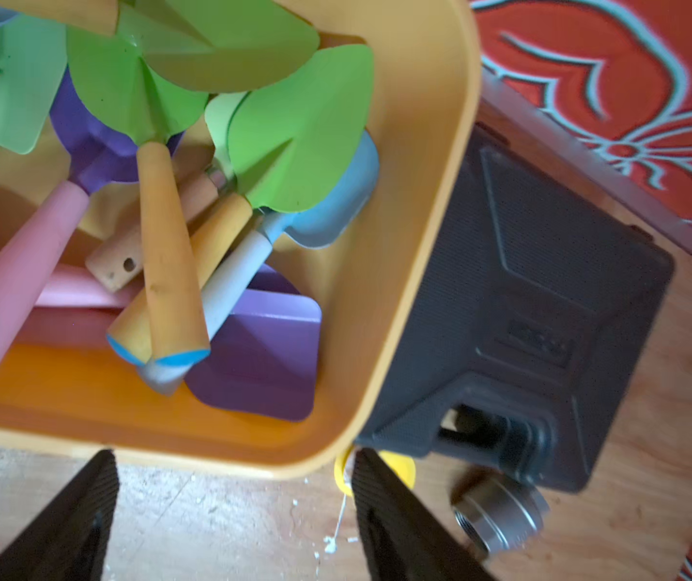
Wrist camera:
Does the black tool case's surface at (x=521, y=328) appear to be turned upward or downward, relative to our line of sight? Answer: down
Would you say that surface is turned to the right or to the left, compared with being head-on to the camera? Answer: right
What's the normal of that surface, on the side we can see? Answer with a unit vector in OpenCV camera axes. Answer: x=0.54, y=0.16, z=-0.82
